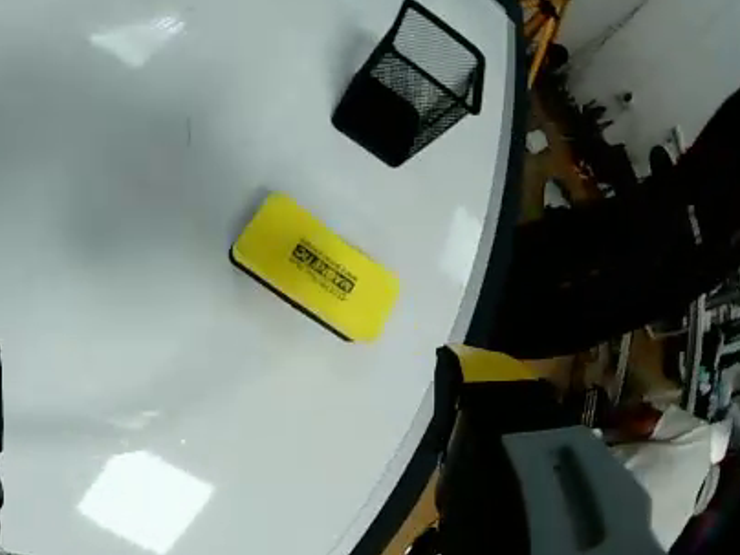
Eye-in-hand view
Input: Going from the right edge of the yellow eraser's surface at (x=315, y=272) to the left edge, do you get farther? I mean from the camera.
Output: No.
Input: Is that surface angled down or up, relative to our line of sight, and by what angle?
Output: Up by 9 degrees.
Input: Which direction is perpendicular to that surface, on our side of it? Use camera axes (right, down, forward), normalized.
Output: (0.49, -0.13, -0.86)
